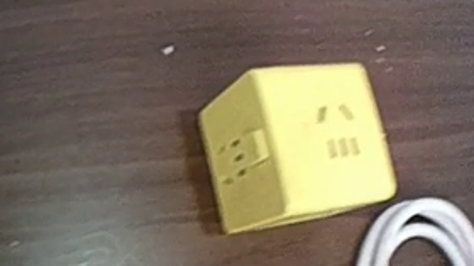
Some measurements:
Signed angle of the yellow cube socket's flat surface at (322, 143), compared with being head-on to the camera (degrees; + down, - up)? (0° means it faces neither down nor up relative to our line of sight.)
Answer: -18
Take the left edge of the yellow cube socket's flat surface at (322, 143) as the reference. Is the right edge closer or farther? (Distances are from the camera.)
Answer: Farther
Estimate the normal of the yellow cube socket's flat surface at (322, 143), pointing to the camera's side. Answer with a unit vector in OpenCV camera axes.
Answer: [0.44, -0.28, -0.85]
